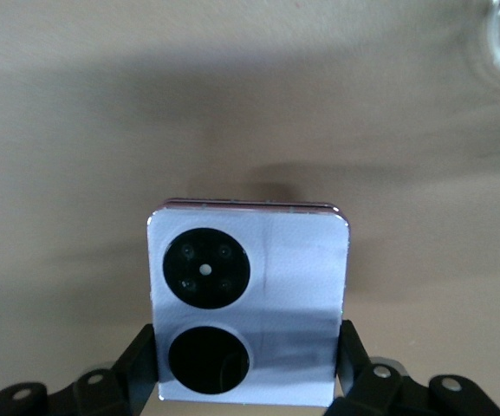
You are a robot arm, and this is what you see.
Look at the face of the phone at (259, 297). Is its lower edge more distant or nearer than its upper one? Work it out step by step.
Normal (right, down, forward): (-0.04, 0.23, -0.97)
Result: more distant
